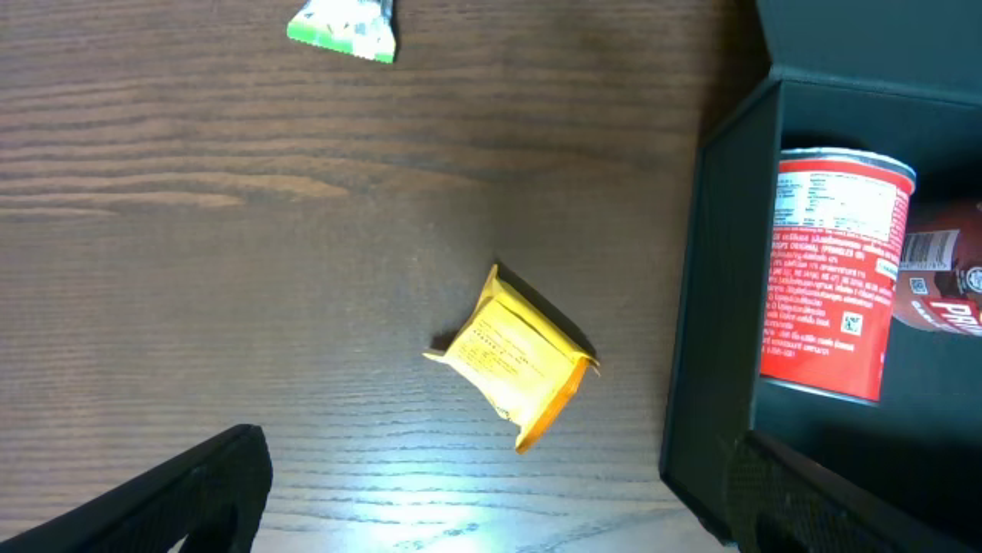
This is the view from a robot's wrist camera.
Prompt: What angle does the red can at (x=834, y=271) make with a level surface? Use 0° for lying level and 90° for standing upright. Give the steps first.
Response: Ends: lower (x=816, y=391); upper (x=852, y=147)
Axis, upper to lower (right, down, forward): (-0.22, 0.97, -0.11)
Up: (-0.04, -0.09, -0.99)
Result: 1 degree

